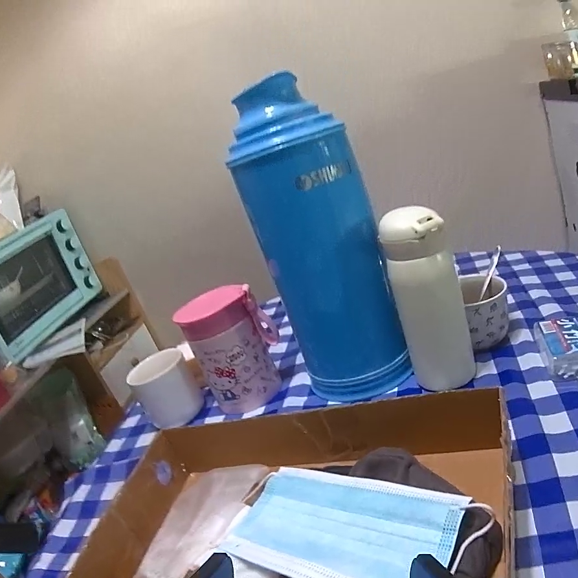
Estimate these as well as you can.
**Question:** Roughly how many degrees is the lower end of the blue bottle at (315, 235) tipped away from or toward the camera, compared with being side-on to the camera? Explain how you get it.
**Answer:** Ends: lower (364, 398); upper (262, 77)
Axis, upper to lower (right, down, forward): (0.31, 0.91, 0.26)
Result: 12° away from the camera

